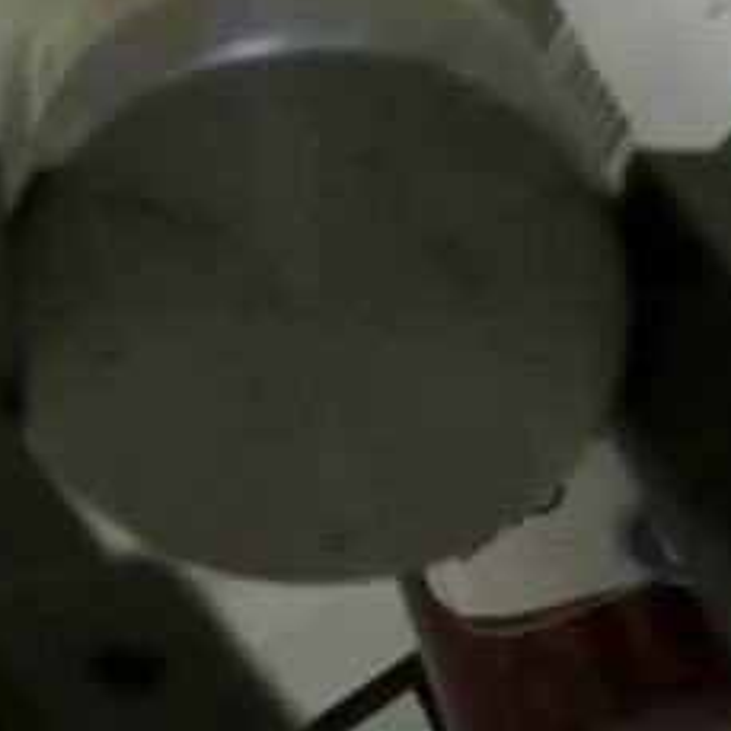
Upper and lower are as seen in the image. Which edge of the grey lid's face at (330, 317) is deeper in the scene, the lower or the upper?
The lower edge
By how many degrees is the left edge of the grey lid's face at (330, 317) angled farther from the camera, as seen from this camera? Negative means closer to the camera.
-14
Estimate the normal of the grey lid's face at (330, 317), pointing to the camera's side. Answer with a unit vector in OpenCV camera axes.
x=0.22, y=0.45, z=-0.87
